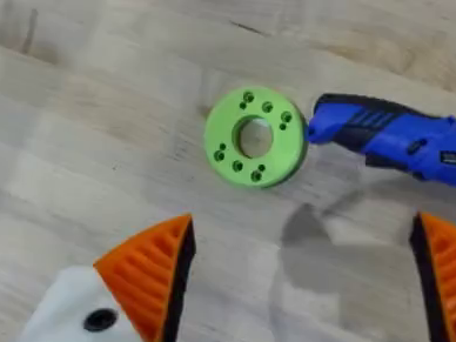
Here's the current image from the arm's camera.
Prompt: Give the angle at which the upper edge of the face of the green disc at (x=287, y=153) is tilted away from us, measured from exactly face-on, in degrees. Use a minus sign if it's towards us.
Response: 5

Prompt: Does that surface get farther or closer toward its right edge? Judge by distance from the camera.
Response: Closer

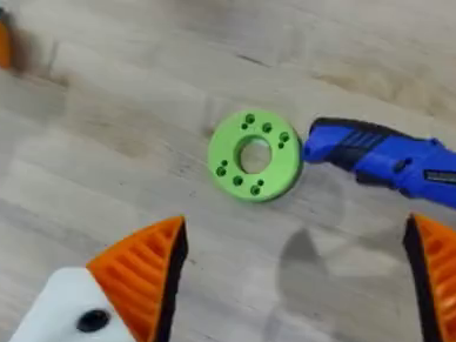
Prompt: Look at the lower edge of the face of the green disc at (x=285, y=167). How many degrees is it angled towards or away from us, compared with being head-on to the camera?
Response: Towards by 9°

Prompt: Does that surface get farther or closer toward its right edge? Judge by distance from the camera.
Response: Closer

